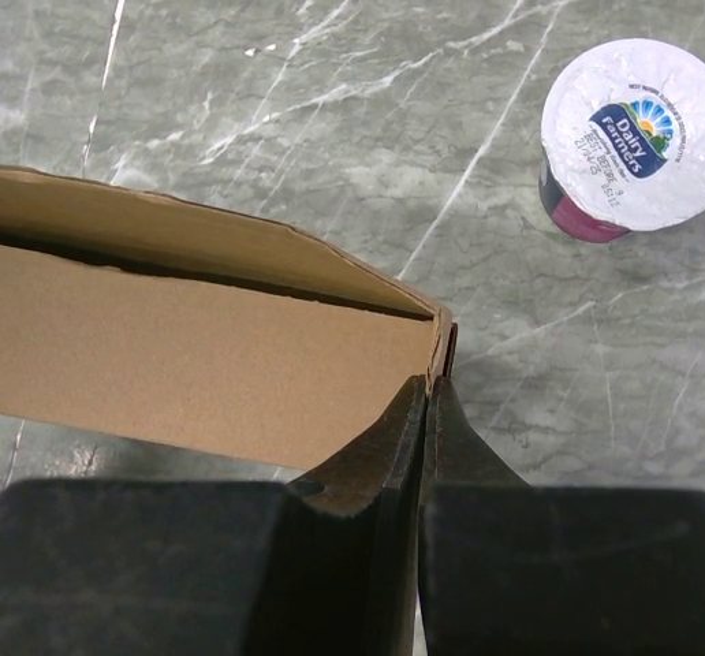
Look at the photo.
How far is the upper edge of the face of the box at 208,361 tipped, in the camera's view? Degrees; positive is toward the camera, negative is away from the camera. -6
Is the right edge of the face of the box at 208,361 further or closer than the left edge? closer
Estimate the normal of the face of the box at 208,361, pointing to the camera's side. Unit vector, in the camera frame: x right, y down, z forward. x=-0.16, y=-0.15, z=-0.98
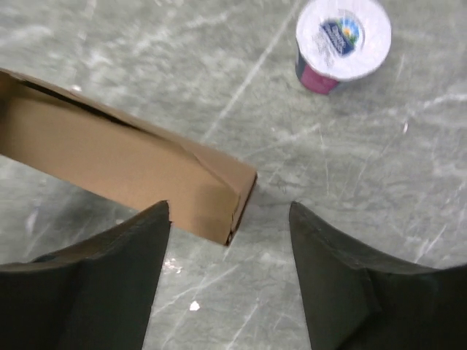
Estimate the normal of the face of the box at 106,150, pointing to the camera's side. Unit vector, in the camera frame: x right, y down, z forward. x=-0.05, y=-0.02, z=-1.00
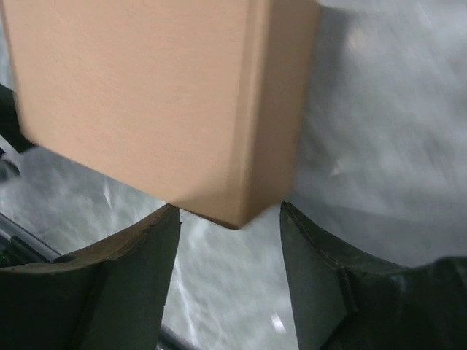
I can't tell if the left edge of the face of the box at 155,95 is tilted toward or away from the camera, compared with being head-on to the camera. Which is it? away from the camera
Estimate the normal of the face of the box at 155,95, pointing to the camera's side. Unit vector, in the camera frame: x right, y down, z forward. x=-0.53, y=0.26, z=-0.81
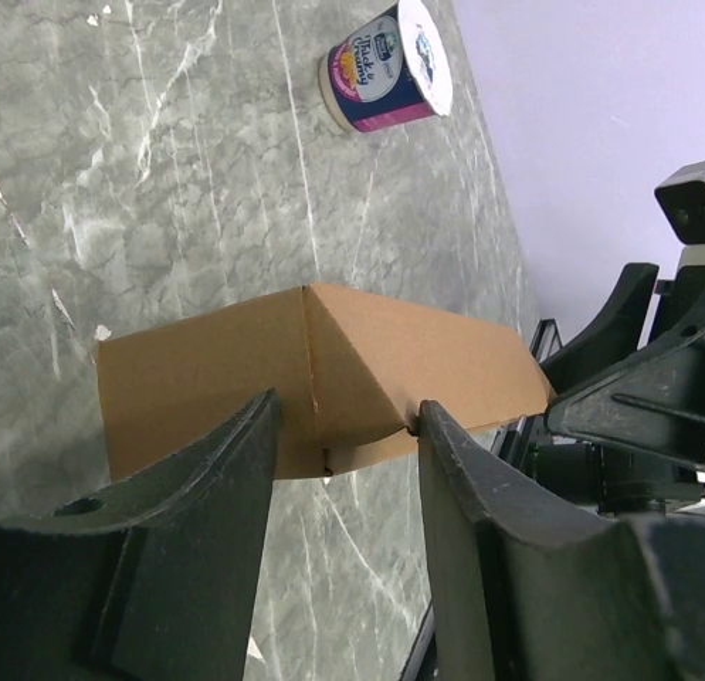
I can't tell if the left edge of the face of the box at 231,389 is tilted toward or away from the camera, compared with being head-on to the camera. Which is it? away from the camera
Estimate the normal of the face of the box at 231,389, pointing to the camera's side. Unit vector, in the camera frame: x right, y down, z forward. x=-0.51, y=0.01, z=-0.86
